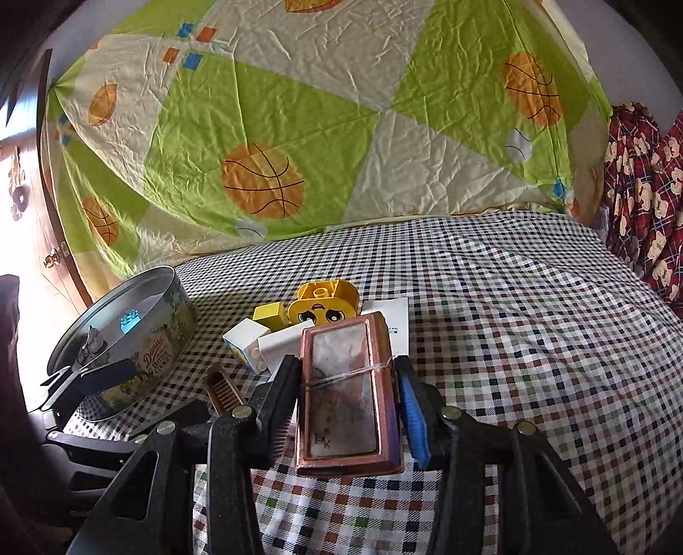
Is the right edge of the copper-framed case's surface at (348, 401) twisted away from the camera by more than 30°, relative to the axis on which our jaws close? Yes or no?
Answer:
No.
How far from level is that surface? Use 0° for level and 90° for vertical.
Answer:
16°.
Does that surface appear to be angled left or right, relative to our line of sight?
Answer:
Left.
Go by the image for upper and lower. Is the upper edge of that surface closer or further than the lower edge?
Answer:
Further.
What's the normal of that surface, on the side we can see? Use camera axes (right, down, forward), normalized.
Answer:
x=-0.31, y=-0.70, z=-0.64
